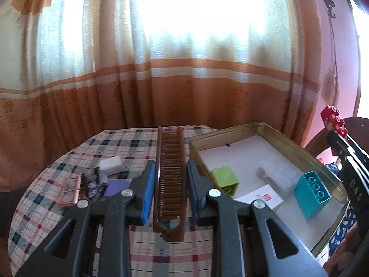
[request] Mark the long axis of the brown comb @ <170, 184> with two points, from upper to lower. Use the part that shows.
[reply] <171, 126> and <169, 242>
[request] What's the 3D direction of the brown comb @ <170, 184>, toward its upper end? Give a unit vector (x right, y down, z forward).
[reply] [-0.03, -0.83, 0.56]
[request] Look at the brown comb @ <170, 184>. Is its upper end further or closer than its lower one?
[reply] Further.
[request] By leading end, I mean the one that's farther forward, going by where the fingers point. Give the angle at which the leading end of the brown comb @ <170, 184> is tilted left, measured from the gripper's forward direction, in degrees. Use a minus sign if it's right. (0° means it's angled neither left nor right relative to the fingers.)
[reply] -2
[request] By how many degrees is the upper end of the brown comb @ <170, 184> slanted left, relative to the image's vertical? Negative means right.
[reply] -1
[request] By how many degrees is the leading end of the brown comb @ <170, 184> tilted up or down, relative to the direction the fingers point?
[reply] 37° up.
